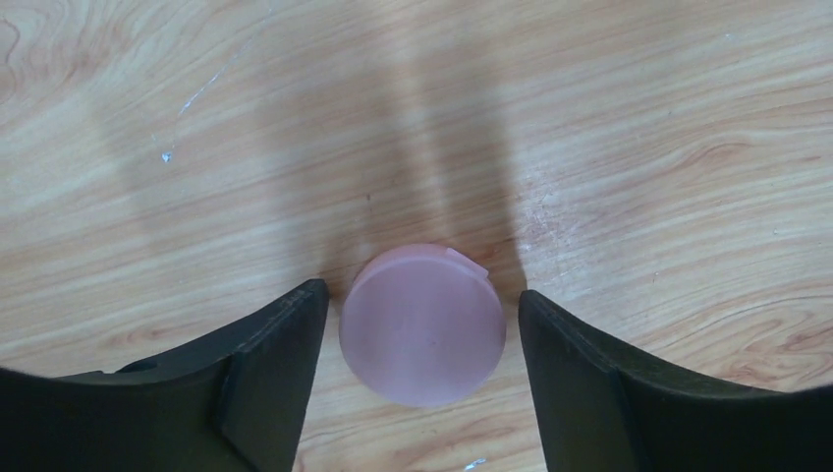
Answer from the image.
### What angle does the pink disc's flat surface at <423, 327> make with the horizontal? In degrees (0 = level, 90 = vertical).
3°

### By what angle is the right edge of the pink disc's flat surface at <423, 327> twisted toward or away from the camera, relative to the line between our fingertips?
0°

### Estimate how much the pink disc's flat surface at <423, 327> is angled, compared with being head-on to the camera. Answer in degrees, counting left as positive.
1

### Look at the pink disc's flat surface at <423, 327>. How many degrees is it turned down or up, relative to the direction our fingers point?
36° up

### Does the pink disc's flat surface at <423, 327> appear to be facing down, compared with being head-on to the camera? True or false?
true

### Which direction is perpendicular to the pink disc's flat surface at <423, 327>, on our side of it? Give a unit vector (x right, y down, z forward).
x=-0.03, y=0.24, z=-0.97

